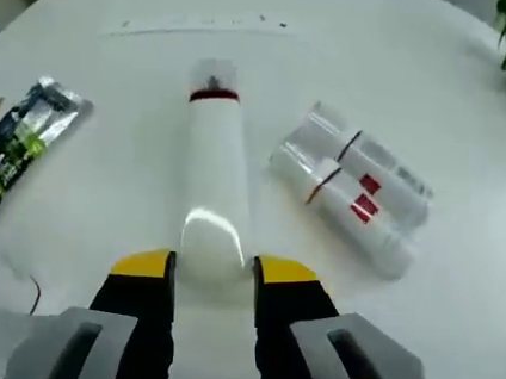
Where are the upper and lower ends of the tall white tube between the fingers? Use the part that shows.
(215, 61) and (218, 283)
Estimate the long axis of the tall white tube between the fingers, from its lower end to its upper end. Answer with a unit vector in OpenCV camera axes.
x=-0.09, y=-0.90, z=0.42
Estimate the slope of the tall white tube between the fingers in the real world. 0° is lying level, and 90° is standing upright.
0°
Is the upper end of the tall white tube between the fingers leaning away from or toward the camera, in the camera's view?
away
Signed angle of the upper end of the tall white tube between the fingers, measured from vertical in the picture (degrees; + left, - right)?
1
